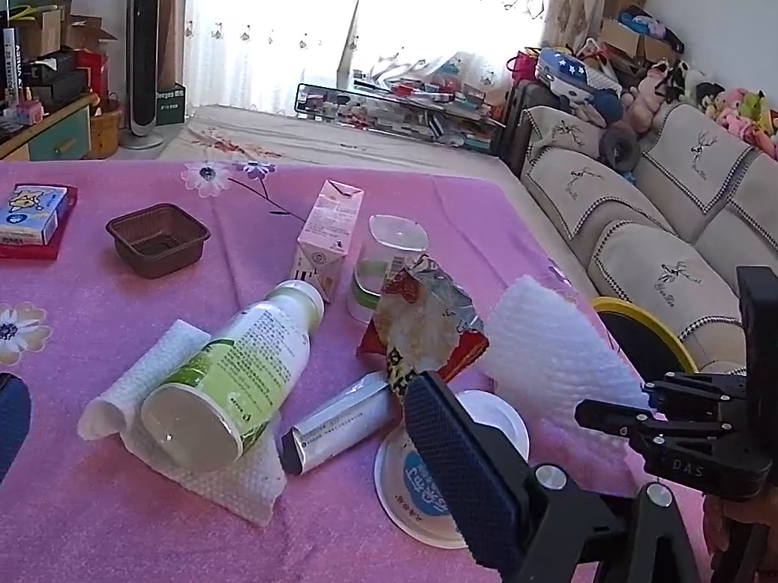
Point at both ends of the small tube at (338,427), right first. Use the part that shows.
(395,387) and (280,464)
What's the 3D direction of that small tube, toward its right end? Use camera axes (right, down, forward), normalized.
[0.63, -0.35, 0.70]
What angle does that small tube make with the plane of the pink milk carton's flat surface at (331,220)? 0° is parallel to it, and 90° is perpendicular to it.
5°
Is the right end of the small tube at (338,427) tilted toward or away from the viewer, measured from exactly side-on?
away
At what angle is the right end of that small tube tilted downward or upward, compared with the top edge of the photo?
up by 34°
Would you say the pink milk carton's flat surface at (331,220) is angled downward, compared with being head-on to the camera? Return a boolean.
false
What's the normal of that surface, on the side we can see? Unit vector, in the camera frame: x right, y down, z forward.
[0.31, -0.78, -0.55]
